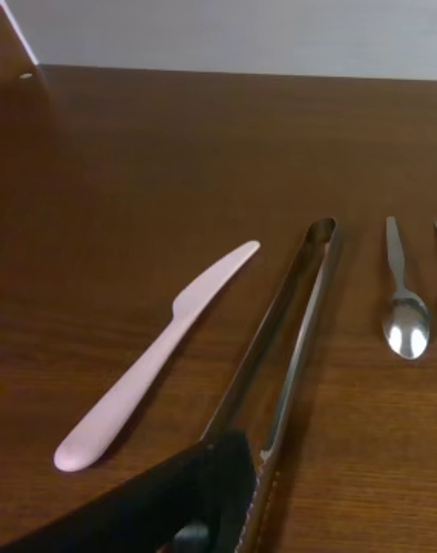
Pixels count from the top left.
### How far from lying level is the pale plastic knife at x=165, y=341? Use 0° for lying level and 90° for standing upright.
1°

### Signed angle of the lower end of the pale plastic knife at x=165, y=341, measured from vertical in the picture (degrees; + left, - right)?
38

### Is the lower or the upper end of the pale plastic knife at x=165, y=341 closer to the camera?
lower

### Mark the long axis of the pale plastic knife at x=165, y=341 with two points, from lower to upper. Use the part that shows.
x=65, y=471 and x=247, y=235

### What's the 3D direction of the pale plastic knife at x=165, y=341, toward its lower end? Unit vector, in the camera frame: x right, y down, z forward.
(-0.45, 0.66, -0.60)

